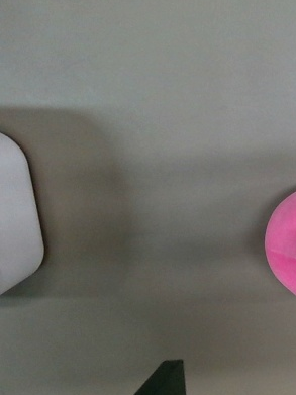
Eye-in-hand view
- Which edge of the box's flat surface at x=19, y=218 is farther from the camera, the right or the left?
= right
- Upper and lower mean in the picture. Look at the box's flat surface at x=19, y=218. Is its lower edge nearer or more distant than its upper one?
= nearer
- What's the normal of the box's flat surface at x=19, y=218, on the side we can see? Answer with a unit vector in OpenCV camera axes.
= (0.97, -0.10, -0.24)
